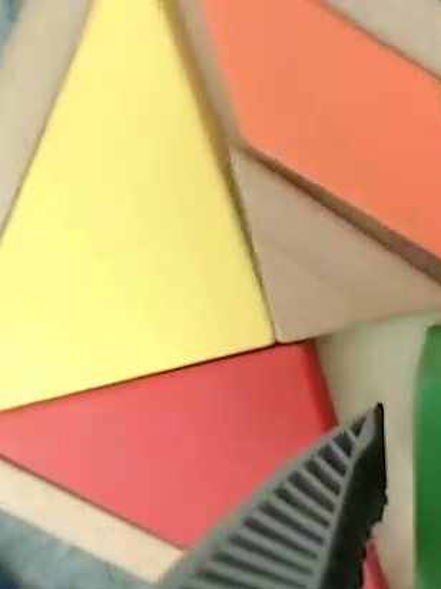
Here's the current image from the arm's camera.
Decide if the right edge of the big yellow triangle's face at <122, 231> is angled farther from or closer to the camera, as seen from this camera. closer to the camera
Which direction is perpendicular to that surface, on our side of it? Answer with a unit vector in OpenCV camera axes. (-0.34, 0.18, -0.92)
